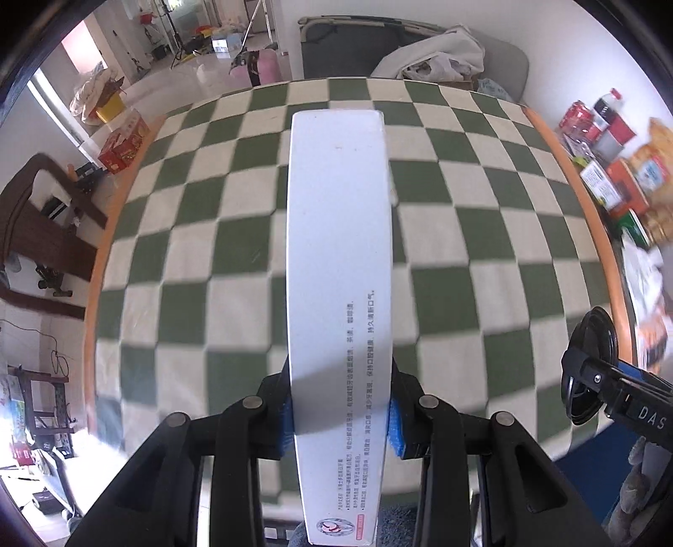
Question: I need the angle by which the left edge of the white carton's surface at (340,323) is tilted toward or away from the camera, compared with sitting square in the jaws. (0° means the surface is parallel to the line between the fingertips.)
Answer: 2° away from the camera.

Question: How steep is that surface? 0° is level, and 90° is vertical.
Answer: 18°.

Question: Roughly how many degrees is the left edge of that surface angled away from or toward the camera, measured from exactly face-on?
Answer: 0°.

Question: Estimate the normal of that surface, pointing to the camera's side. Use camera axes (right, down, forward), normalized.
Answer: x=-0.03, y=-0.02, z=-1.00

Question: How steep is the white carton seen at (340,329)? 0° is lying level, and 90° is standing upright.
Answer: 18°.

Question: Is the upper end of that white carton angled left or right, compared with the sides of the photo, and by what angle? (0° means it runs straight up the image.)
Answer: 0°.

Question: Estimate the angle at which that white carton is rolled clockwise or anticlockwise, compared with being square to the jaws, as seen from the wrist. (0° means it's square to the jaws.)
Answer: 0°.

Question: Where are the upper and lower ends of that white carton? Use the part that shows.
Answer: (340,109) and (337,545)

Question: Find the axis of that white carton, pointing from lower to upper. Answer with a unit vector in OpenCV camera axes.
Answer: x=0.00, y=-1.00, z=0.03

